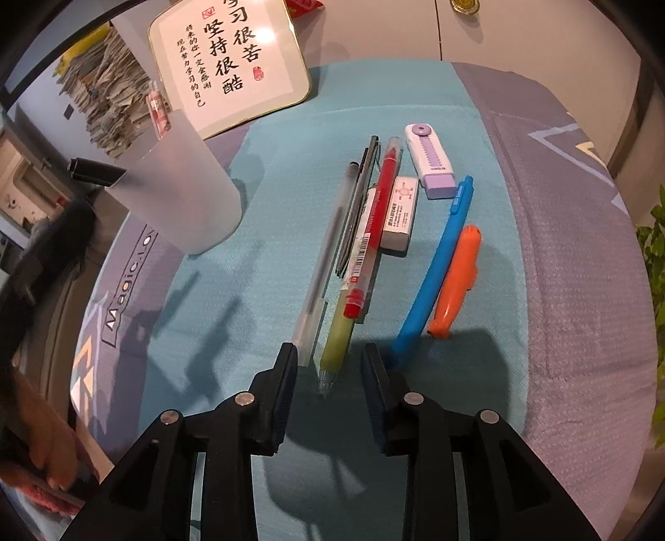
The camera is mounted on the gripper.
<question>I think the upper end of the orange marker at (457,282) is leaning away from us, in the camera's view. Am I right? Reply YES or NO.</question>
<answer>YES</answer>
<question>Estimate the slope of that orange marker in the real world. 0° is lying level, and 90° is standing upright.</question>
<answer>3°</answer>
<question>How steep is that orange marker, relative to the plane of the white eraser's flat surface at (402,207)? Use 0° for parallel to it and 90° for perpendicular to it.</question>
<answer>4°</answer>
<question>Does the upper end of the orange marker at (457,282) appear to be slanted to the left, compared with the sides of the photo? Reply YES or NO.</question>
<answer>NO</answer>
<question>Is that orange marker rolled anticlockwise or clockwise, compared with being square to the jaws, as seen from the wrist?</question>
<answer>clockwise</answer>
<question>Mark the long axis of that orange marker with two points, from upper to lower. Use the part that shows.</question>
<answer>(475,226) and (434,337)</answer>
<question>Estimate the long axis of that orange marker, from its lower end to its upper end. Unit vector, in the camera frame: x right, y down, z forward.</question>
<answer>x=0.48, y=-0.84, z=0.24</answer>
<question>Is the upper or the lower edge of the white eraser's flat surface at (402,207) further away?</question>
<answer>the upper edge</answer>
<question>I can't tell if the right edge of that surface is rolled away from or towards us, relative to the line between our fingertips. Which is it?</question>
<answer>towards us</answer>
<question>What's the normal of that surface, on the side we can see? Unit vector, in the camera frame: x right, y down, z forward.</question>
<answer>x=-0.21, y=-0.45, z=-0.87</answer>
